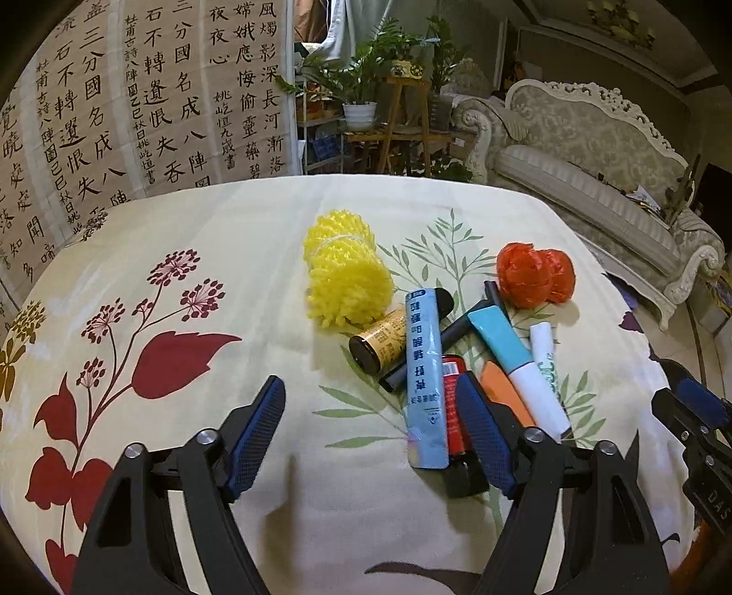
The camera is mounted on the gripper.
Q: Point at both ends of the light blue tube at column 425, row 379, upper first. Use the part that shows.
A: column 419, row 289 and column 427, row 469
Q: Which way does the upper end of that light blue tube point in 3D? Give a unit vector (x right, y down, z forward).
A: [0.02, -0.87, 0.48]
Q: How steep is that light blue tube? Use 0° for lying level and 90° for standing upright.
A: 16 degrees
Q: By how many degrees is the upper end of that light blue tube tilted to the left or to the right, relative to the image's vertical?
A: 2 degrees to the left
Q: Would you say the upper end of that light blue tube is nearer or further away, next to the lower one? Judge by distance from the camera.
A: further away
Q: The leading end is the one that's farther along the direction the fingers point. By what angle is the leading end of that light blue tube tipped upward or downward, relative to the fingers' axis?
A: 48 degrees upward
